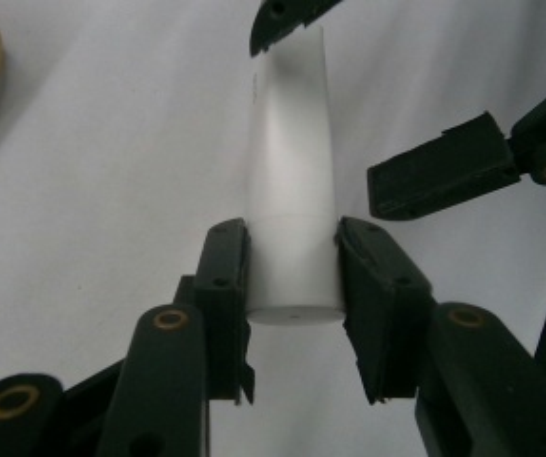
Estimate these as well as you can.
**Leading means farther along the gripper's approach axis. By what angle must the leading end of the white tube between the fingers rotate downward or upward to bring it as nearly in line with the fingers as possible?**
turn it down by 51 degrees

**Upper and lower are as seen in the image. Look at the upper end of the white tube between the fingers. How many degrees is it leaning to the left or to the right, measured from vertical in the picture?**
left by 2 degrees

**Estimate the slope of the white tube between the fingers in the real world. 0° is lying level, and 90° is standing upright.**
10 degrees

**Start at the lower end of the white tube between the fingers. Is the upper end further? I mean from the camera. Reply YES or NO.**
YES

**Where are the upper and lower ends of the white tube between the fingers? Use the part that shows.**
[286, 29] and [296, 324]

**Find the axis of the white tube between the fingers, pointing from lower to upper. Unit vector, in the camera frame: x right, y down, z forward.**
[-0.01, -0.93, 0.37]

